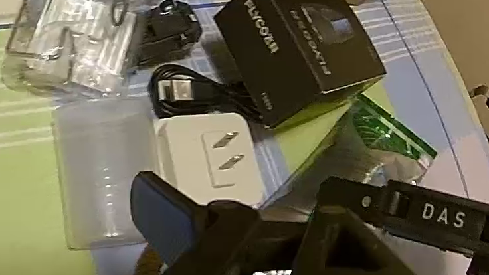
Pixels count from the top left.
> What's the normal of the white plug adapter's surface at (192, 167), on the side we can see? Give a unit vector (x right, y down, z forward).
(0.51, -0.38, -0.77)
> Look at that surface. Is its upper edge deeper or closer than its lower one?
deeper
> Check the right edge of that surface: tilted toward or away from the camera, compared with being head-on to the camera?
away
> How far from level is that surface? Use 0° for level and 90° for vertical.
3 degrees
